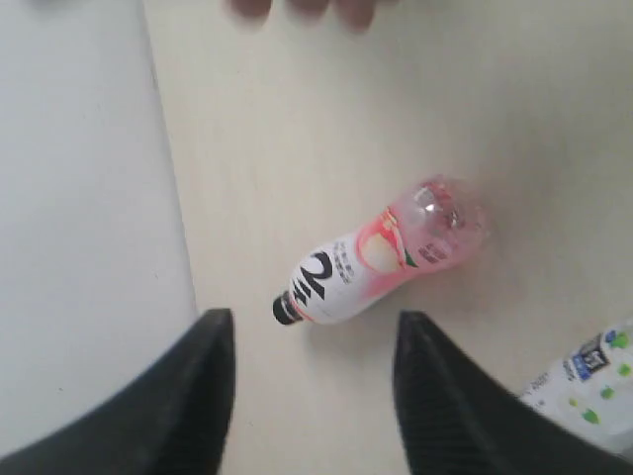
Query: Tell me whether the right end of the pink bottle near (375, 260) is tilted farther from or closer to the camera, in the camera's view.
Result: closer
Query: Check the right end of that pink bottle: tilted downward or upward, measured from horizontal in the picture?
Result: up
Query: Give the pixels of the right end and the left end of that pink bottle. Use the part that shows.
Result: (480, 203) and (275, 316)
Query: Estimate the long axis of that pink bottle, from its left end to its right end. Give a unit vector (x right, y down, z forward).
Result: (0.69, -0.45, -0.57)
